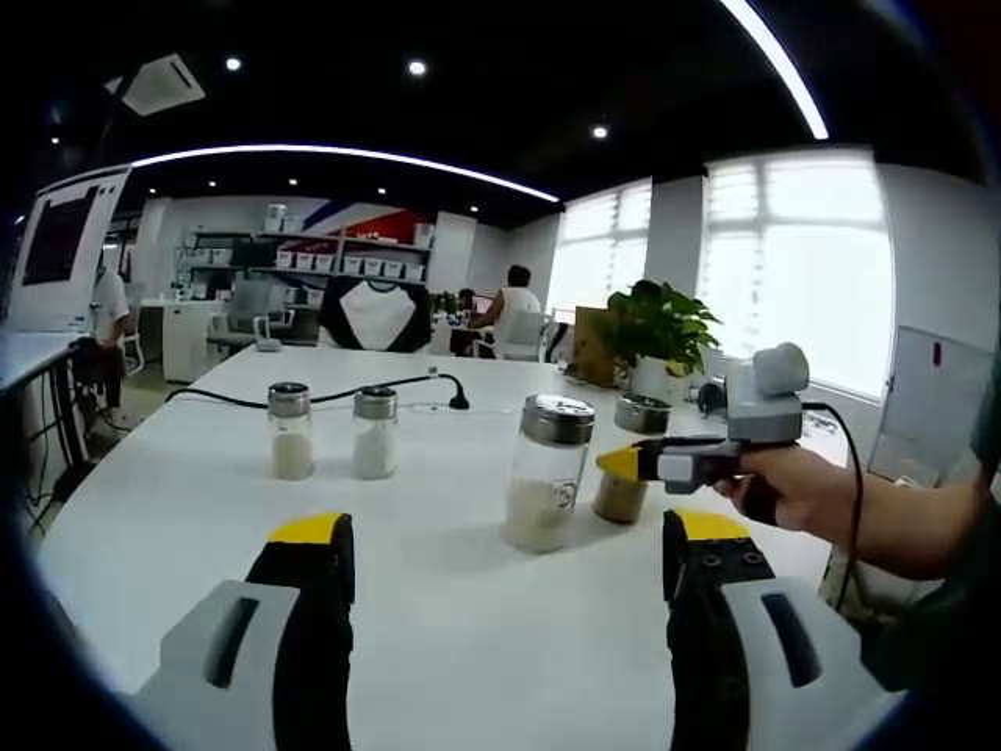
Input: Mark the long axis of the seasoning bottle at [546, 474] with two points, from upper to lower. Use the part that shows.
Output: [561, 396] and [529, 551]
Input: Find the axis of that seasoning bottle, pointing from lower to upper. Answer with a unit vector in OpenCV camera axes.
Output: x=0.14, y=-0.98, z=-0.16
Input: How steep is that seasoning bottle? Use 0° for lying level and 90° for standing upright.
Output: 89°
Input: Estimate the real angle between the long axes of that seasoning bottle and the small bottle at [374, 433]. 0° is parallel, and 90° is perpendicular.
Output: 1°
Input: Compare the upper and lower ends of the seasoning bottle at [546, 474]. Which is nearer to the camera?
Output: The upper end
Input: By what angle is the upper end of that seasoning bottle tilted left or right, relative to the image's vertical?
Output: 12° right
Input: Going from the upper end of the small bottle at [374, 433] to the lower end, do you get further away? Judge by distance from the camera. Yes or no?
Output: Yes
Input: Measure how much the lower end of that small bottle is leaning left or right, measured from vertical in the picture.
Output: 1° left
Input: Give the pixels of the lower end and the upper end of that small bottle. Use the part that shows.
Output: [375, 480] and [376, 386]
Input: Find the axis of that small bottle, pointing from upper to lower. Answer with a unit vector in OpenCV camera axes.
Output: x=-0.13, y=0.98, z=0.15
